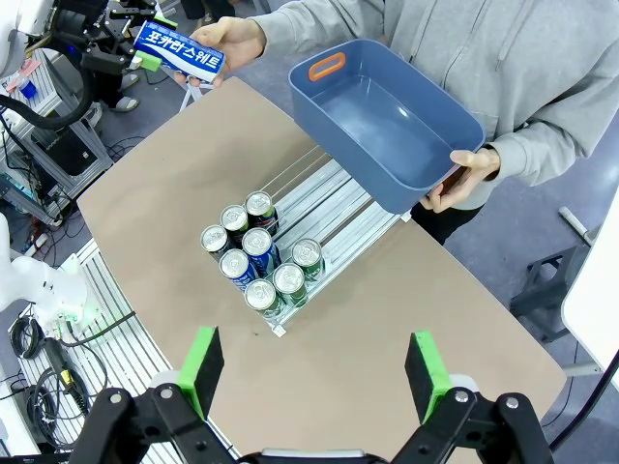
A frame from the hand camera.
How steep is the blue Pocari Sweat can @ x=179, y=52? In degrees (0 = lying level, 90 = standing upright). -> 43°.
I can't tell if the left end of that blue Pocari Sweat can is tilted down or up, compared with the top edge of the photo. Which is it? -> Up.
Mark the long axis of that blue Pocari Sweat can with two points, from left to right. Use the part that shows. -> x=137, y=34 and x=220, y=71
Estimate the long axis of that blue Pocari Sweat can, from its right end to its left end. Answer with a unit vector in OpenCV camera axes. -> [-0.77, -0.28, -0.57]
